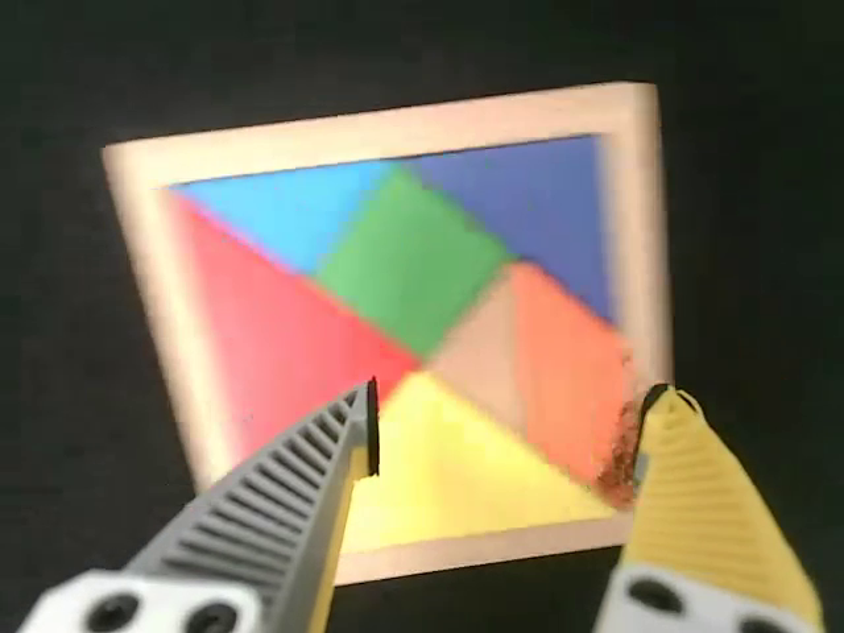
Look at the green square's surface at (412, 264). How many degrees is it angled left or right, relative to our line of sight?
Right by 4°
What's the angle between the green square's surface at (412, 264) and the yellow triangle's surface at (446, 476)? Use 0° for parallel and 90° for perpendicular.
1°
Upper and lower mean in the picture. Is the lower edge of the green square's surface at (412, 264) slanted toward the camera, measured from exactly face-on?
No
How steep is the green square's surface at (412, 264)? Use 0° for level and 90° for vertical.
1°
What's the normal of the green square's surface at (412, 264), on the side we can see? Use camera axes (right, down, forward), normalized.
(0.09, 0.26, -0.96)
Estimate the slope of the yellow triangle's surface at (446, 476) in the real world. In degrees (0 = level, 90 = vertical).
1°
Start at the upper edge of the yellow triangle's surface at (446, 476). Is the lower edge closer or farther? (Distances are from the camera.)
Farther
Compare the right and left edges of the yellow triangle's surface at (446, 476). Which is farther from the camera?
Right
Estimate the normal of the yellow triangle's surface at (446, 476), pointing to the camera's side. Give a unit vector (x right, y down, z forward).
(0.10, 0.27, -0.96)
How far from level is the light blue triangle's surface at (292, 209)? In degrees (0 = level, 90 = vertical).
1°
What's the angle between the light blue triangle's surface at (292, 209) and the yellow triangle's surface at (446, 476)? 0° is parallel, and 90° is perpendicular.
2°
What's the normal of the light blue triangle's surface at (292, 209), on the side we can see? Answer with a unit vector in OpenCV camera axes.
(0.10, 0.24, -0.96)
